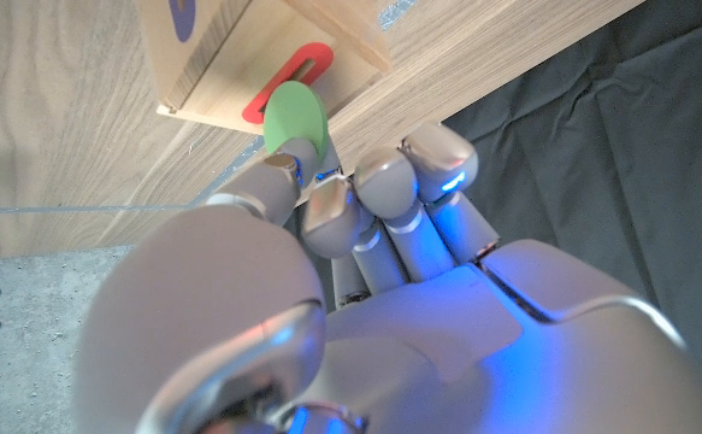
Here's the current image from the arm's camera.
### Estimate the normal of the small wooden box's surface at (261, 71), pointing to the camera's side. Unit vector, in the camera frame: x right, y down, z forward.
(0.30, 0.93, -0.20)

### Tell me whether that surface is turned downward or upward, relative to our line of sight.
Down.

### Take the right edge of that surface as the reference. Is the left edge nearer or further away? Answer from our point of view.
Nearer.

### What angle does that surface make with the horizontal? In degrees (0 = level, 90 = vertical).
3 deg.

